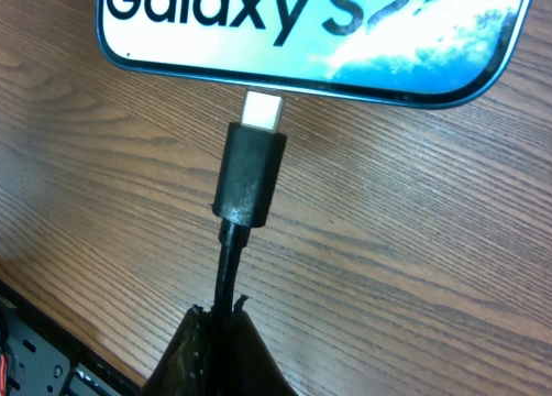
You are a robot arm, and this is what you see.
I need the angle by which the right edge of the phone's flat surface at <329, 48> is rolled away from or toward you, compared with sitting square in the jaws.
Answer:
21 deg toward.
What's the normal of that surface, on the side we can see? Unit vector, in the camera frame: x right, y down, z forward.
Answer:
[-0.23, 0.22, -0.95]
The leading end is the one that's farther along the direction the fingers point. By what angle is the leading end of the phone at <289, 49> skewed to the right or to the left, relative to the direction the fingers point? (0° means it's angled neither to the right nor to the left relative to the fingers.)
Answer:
69 deg left.
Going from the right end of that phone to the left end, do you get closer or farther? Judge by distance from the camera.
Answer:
Farther.
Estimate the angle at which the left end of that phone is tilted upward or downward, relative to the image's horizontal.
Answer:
3 deg up.
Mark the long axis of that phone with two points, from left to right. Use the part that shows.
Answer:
<98, 39> and <510, 61>
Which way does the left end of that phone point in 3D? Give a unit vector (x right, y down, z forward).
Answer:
[-0.96, -0.19, 0.19]
